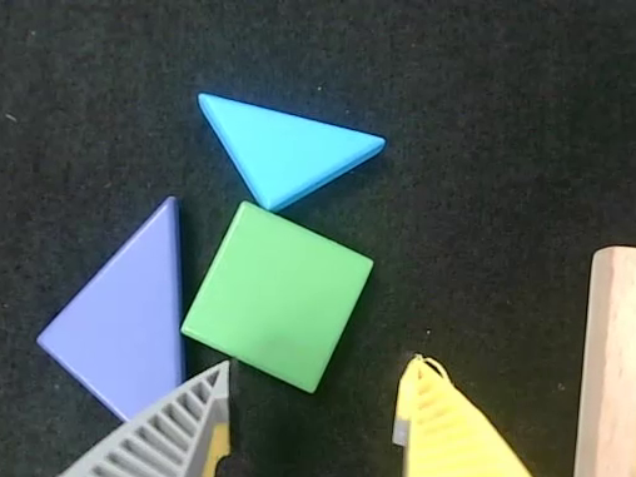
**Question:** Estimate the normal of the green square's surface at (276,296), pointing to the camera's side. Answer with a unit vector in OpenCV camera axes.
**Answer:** x=0.09, y=-0.18, z=-0.98

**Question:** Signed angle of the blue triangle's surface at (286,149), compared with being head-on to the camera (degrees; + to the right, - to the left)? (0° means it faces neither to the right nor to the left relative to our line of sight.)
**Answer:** 1

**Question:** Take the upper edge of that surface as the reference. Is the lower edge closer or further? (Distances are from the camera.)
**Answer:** Closer.

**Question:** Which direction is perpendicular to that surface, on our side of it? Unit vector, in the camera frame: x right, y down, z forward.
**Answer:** x=0.07, y=-0.17, z=-0.98

